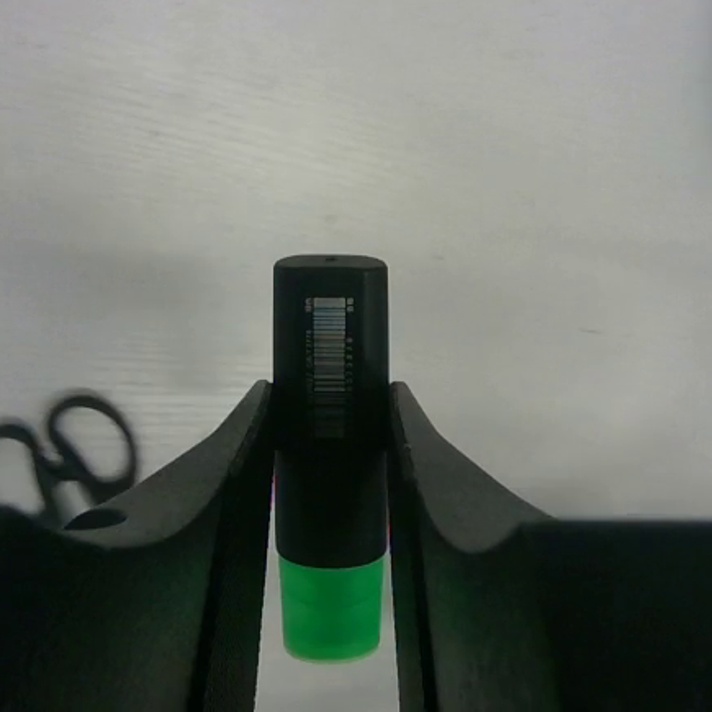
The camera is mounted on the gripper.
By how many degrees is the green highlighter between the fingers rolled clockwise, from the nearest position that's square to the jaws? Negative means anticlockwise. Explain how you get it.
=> Ends: upper x=327, y=256; lower x=332, y=660
Axis, lower to upper (right, down, forward): [0.00, -0.93, -0.36]
Fingers: [0.00, -0.78, 0.63]
Result: 0
